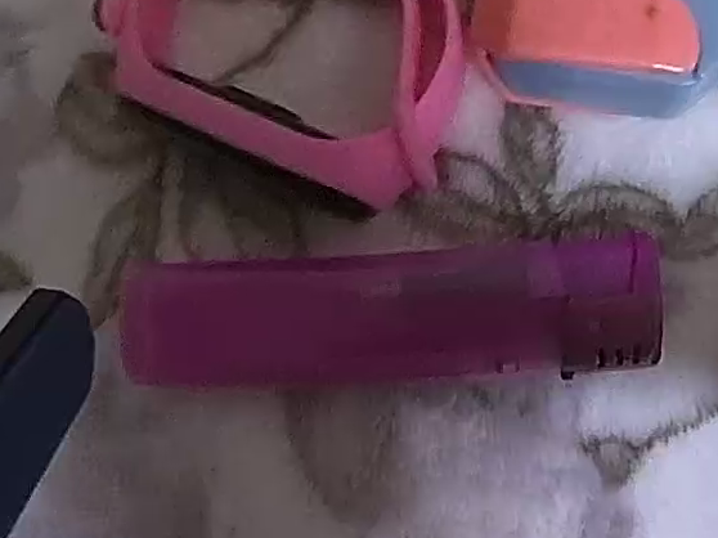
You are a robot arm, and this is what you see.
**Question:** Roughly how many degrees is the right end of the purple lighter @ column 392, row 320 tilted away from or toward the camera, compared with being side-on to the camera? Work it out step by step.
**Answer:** Ends: right column 664, row 298; left column 120, row 321
Axis, left to right (right, down, forward): x=0.98, y=-0.05, z=-0.18
Result: toward by 9°

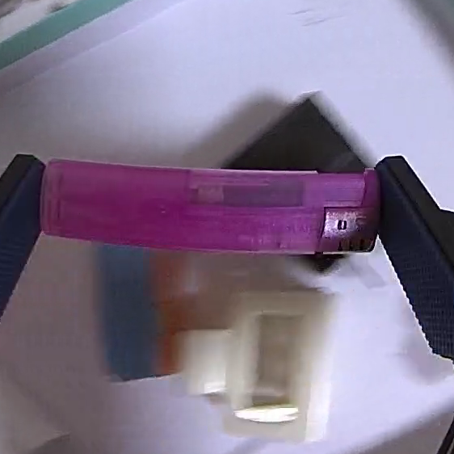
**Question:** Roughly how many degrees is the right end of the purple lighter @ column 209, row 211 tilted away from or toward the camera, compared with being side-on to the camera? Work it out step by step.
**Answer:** Ends: right column 378, row 216; left column 41, row 191
Axis, left to right (right, down, forward): x=0.99, y=0.07, z=-0.10
Result: toward by 9°

